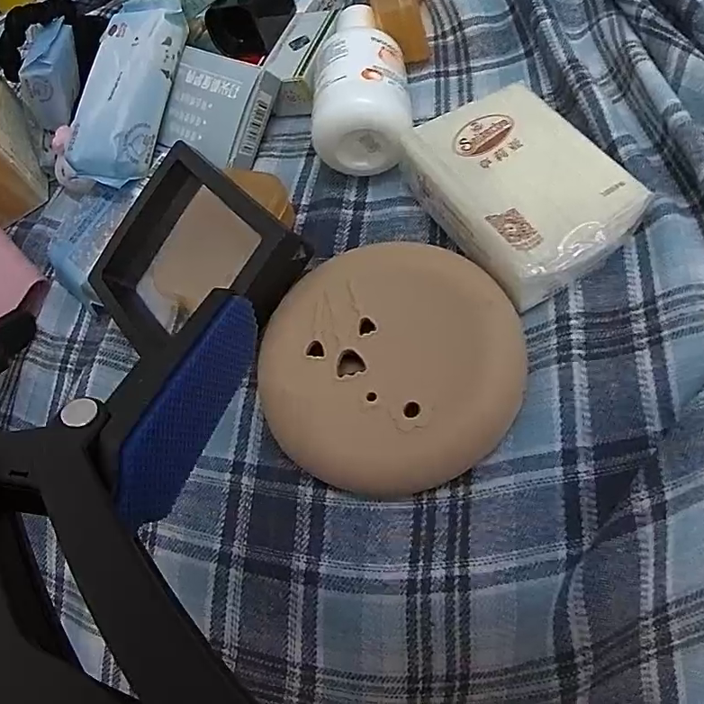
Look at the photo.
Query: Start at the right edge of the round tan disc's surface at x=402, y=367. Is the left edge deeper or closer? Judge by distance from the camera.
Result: deeper
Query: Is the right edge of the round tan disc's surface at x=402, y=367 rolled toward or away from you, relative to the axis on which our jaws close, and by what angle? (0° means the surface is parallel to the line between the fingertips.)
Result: toward me by 6 degrees
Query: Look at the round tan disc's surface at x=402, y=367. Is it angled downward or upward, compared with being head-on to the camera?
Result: upward
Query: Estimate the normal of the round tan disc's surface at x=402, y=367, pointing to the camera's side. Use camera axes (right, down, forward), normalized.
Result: (-0.30, -0.34, -0.89)
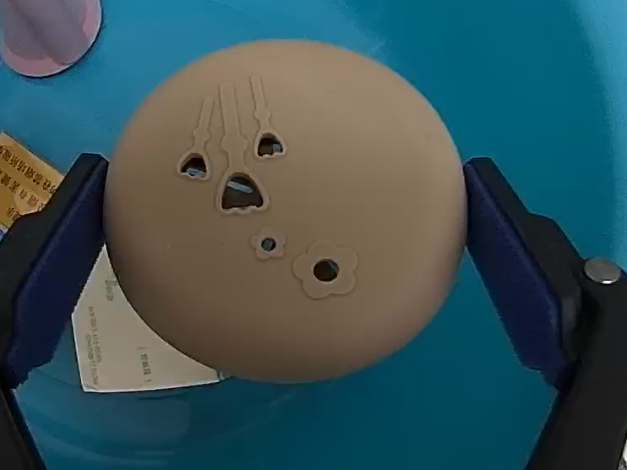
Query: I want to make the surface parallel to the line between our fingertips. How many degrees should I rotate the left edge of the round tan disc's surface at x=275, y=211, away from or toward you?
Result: turn it toward me by 2 degrees
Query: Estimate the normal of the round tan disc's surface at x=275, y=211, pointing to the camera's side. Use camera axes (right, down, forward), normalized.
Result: (0.02, -0.21, -0.98)
